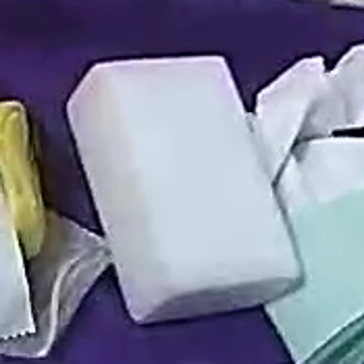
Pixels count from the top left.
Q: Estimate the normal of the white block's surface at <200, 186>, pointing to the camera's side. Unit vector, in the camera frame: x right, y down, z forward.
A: x=0.39, y=-0.41, z=-0.82
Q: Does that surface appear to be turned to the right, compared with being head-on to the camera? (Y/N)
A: Y
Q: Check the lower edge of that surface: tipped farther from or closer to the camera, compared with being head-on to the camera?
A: Closer to the camera
